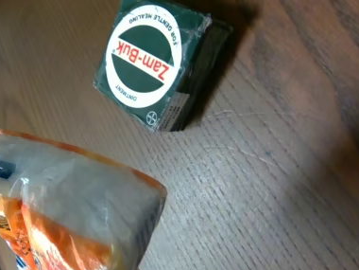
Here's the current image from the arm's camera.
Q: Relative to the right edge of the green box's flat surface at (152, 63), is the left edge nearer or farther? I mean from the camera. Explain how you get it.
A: Normal (right, down, forward): x=-0.55, y=0.03, z=-0.84
Result: farther
